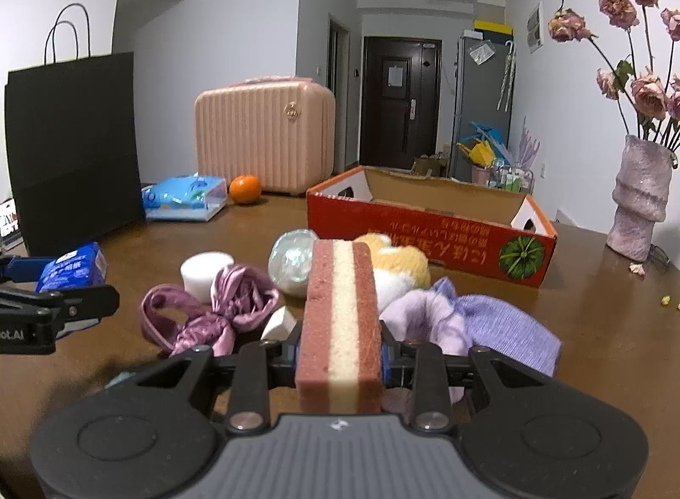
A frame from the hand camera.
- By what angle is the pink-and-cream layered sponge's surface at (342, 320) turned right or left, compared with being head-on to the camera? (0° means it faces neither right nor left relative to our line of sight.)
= Right by 3°.
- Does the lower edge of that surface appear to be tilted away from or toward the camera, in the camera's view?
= Toward.
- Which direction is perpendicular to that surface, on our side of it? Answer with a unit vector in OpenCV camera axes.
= x=0.03, y=-0.86, z=-0.51
